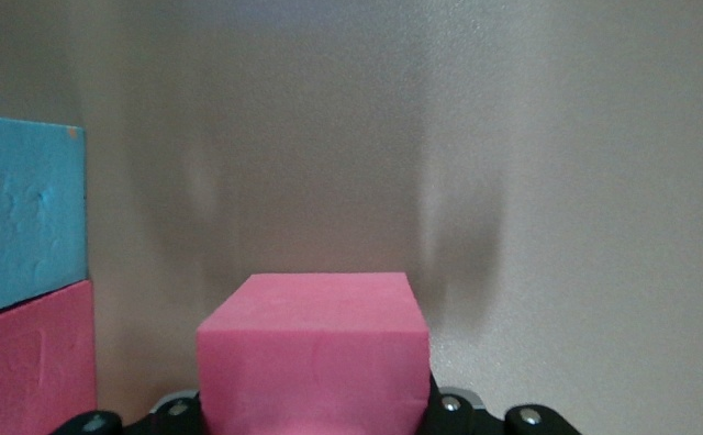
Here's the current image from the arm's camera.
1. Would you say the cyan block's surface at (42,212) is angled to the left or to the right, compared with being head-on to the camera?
right
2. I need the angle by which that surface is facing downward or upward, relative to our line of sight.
3° down
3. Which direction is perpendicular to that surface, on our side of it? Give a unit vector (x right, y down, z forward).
(1.00, 0.03, -0.08)
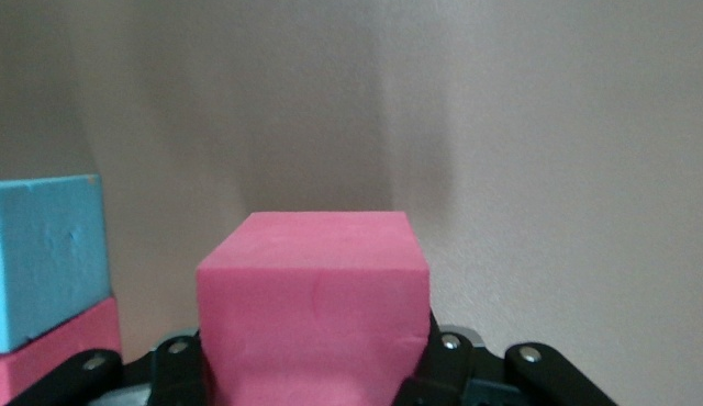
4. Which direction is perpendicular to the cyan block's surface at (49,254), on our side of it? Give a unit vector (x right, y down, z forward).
(0.99, -0.09, -0.09)
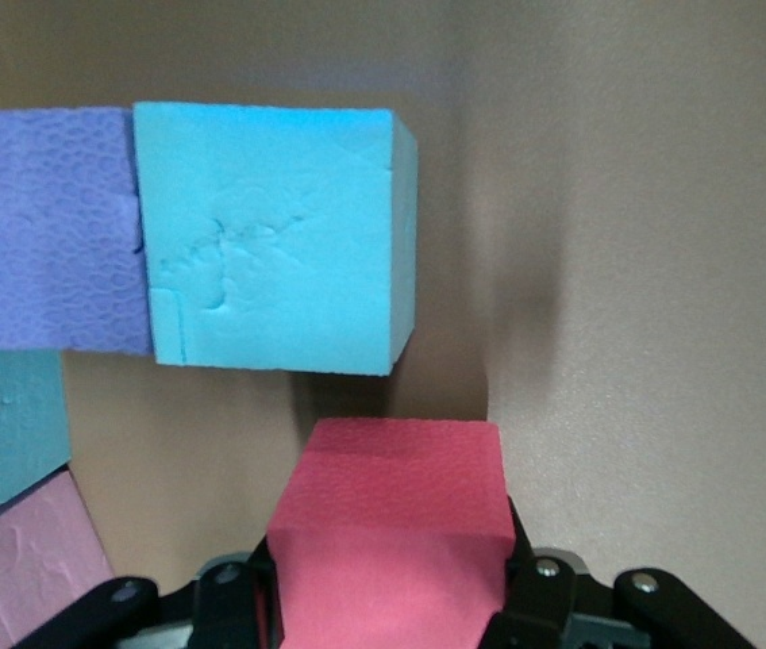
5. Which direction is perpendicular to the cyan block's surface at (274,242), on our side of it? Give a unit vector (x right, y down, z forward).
(-0.15, 0.21, -0.97)
